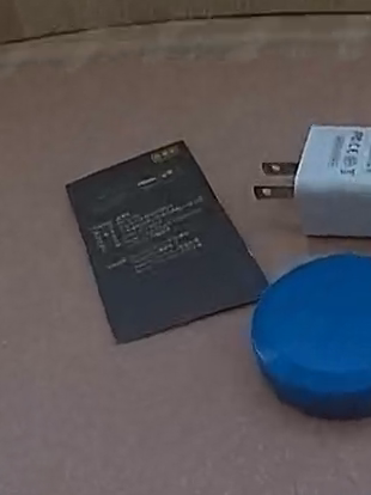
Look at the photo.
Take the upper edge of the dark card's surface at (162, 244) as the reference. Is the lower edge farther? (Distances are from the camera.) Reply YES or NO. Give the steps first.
Normal (right, down, forward): x=-0.28, y=-0.71, z=-0.65
Result: NO
